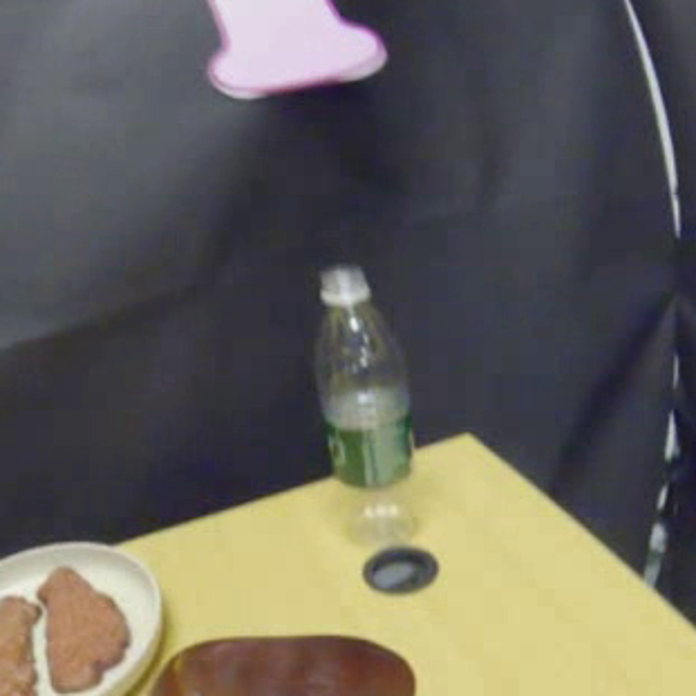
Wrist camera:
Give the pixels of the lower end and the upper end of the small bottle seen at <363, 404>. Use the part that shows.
<379, 545> and <340, 265>

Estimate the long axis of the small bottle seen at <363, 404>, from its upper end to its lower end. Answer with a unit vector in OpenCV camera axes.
x=0.13, y=0.97, z=0.19

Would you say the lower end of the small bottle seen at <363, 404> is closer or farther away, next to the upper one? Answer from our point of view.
farther away

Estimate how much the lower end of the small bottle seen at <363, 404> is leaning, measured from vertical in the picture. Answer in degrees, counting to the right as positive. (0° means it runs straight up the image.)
8

